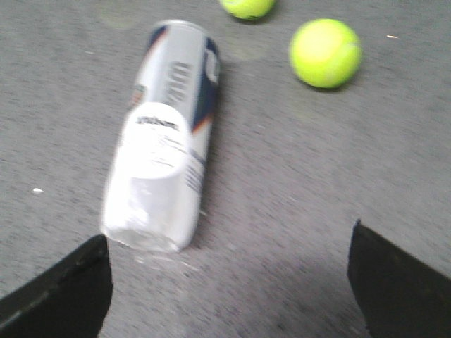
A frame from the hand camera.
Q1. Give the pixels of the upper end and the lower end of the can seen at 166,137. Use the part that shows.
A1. 182,20 and 150,250

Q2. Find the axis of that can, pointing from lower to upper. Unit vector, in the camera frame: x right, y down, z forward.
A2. (0.04, -0.91, 0.42)

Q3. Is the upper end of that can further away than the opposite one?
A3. yep

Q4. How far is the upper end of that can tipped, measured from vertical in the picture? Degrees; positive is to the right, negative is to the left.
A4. 8

